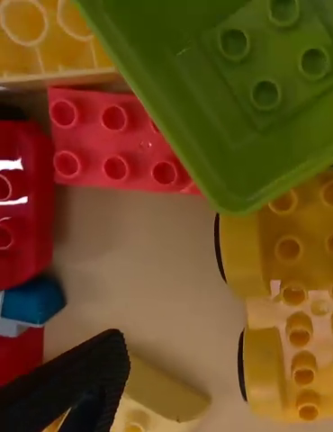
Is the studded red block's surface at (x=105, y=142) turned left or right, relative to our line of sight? left
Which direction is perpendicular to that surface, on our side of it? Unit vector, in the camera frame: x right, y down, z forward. [-0.33, 0.29, -0.90]
